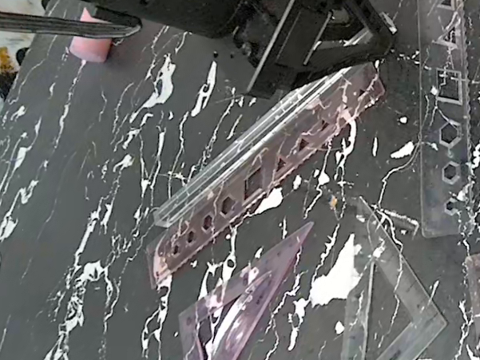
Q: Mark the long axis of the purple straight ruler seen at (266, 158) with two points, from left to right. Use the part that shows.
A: (138, 267) and (375, 66)
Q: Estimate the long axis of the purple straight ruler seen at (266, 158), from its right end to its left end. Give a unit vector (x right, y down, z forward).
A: x=-0.62, y=0.54, z=0.56
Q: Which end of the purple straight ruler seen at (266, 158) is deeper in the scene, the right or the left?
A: Left
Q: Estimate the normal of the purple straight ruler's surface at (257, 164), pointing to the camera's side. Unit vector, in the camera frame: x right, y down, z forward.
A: x=-0.75, y=-0.22, z=-0.62
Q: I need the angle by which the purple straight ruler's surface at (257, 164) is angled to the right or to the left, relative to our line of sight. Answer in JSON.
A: {"direction": "left", "degrees": 49}
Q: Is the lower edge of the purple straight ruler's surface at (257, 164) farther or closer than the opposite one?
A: Closer
